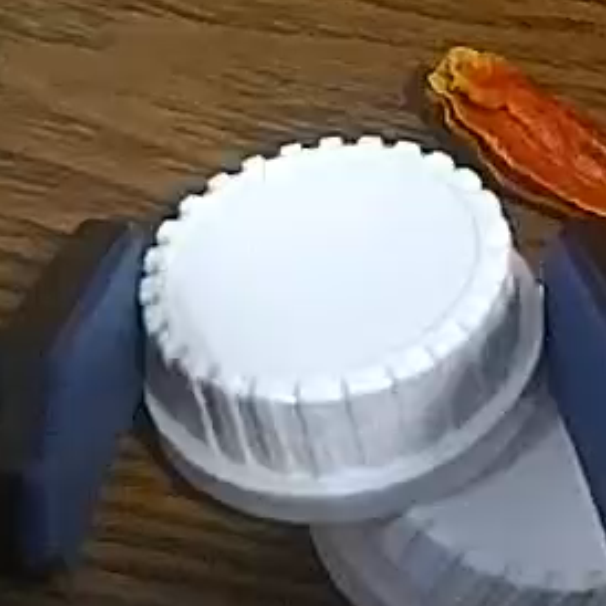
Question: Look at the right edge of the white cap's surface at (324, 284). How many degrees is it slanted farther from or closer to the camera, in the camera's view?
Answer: Closer by 7 degrees

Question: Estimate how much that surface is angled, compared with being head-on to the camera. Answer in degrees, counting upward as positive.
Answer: 35

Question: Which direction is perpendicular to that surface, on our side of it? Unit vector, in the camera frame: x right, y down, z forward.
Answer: (-0.11, -0.56, -0.82)

